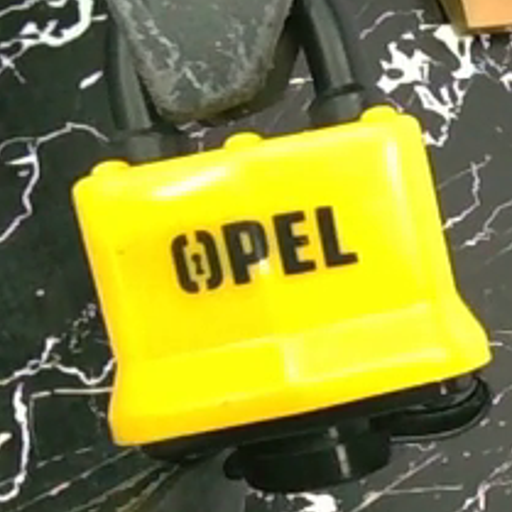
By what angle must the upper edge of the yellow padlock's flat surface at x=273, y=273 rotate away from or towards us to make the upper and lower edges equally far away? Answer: Turn it 1 degree towards us.
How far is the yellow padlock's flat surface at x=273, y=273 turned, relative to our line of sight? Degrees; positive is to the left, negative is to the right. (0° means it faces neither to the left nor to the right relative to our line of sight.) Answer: 9
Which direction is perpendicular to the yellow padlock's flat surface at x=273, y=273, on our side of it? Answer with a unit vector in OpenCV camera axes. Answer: (-0.18, -0.03, -0.98)
